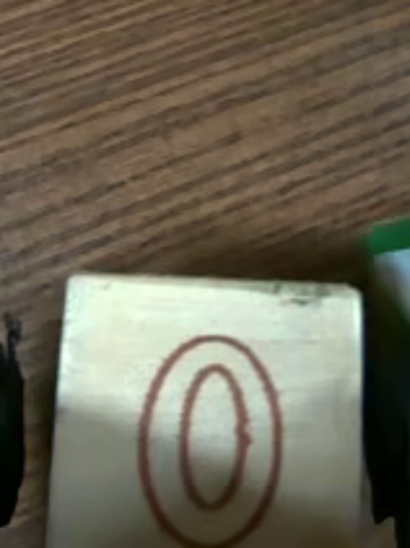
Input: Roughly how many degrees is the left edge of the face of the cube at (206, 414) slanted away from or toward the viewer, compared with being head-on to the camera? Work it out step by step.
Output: Normal (right, down, forward): x=0.05, y=-0.06, z=-1.00
Result: 3 degrees toward
